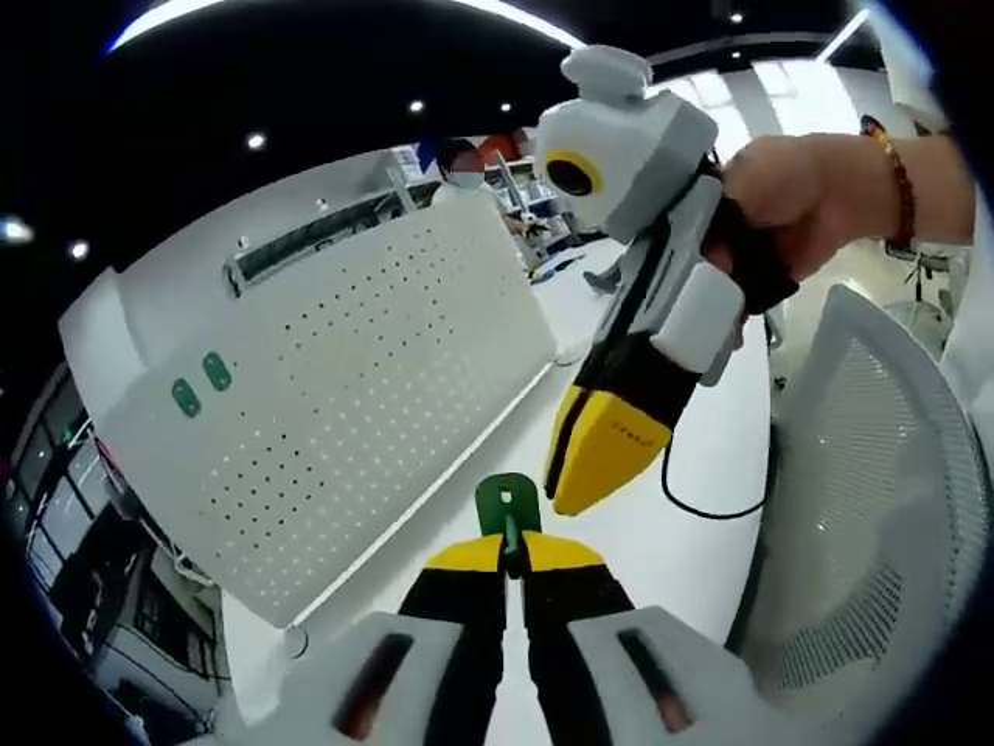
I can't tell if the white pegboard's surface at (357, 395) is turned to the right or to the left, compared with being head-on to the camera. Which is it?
Right.

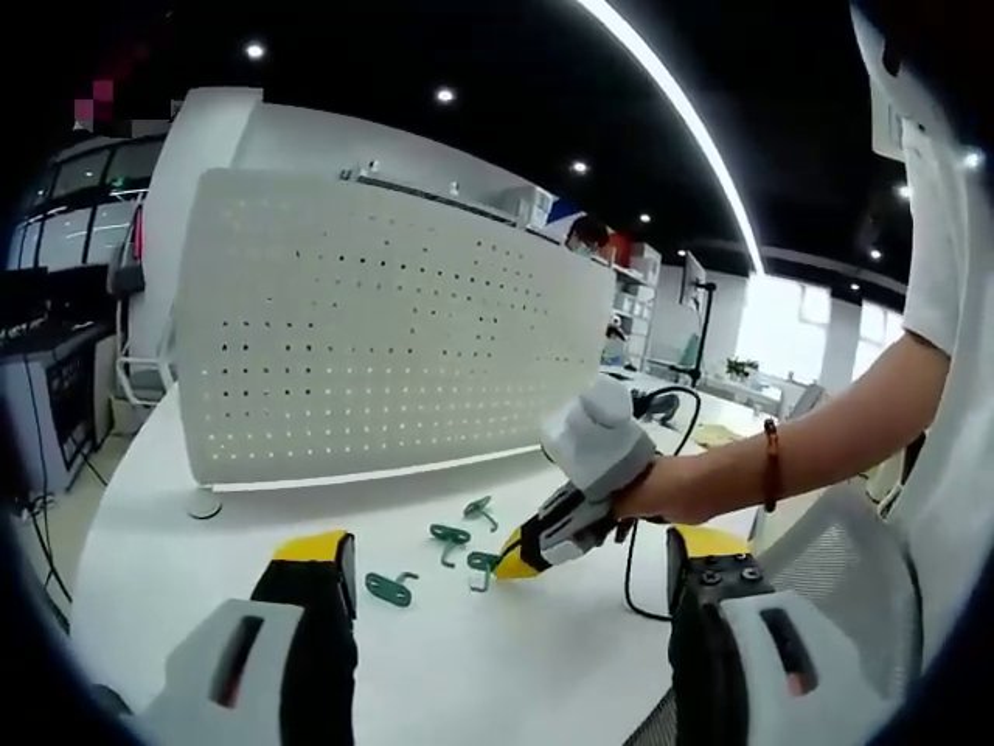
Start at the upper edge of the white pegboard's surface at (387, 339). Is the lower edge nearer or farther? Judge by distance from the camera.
Farther.

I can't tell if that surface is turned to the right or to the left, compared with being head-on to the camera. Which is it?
Right.

